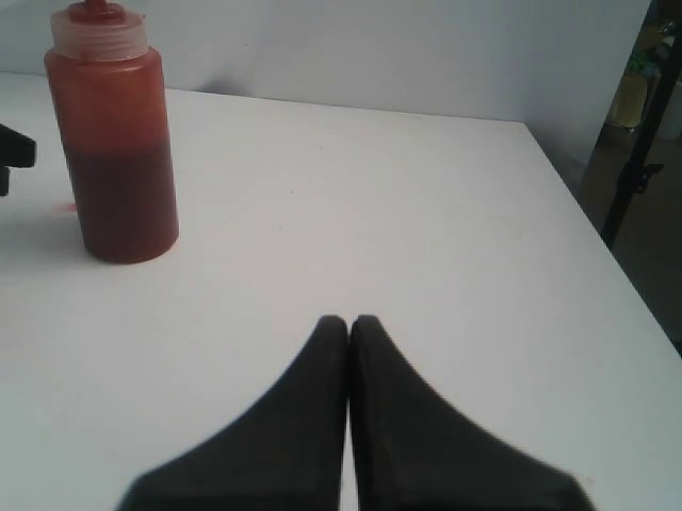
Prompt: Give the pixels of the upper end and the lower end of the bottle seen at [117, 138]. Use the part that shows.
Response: [96, 0] and [136, 262]

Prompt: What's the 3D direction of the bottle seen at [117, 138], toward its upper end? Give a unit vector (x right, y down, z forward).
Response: (0.07, -0.84, -0.53)

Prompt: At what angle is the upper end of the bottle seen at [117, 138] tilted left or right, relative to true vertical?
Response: 0 deg.

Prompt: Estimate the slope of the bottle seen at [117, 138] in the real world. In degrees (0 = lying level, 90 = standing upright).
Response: 85 deg.

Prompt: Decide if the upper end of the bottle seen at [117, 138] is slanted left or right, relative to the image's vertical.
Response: Left.

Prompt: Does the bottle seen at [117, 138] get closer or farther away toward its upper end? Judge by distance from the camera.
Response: Closer.

